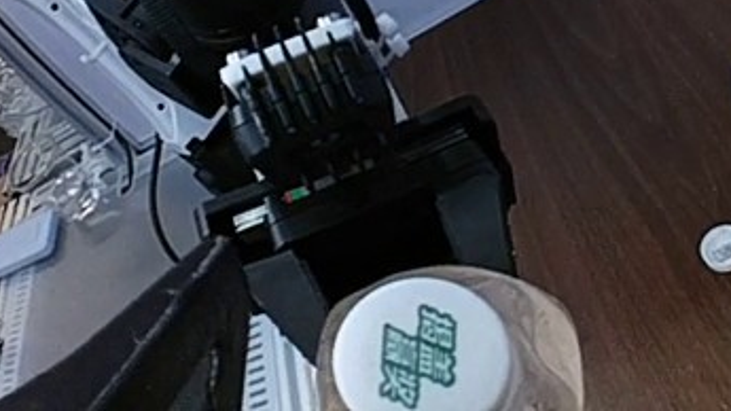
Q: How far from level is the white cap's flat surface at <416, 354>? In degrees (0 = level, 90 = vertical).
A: 25 degrees
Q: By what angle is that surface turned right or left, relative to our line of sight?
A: 8 degrees left
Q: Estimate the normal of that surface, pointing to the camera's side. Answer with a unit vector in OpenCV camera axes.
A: x=-0.19, y=-0.31, z=-0.93
